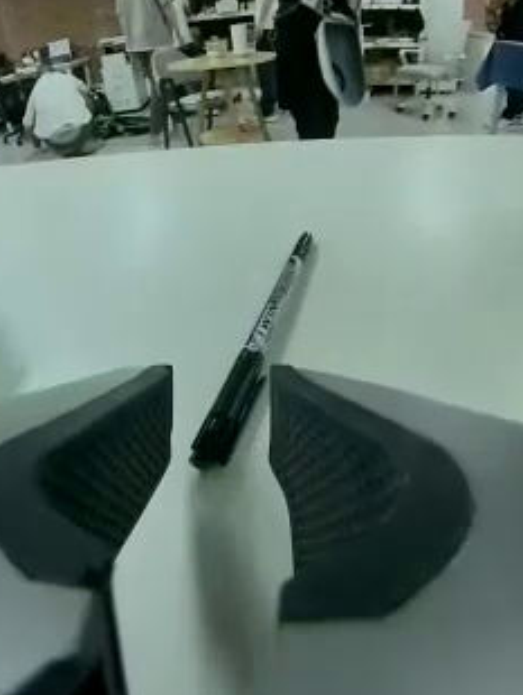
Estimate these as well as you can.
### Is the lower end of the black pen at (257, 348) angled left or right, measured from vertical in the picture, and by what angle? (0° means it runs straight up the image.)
23 deg left.

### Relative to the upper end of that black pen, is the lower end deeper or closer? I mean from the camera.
Closer.

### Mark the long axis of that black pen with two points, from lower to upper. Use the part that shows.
(202, 469) and (304, 232)

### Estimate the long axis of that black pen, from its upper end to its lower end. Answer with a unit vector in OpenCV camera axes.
(-0.32, 0.77, -0.55)

